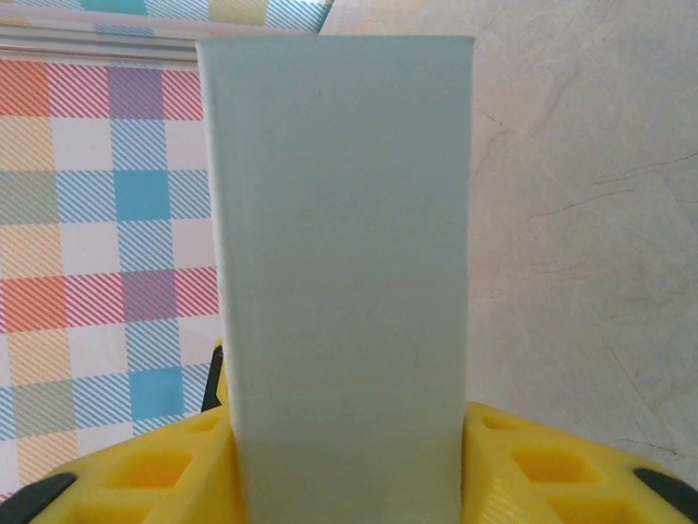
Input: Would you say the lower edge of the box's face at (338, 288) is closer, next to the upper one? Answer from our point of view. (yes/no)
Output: no
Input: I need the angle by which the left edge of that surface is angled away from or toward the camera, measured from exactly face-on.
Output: 1 deg toward
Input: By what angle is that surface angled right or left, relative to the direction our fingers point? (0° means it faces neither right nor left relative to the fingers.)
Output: 2 deg right
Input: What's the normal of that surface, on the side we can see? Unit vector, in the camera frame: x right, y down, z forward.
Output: (0.03, 0.18, -0.98)
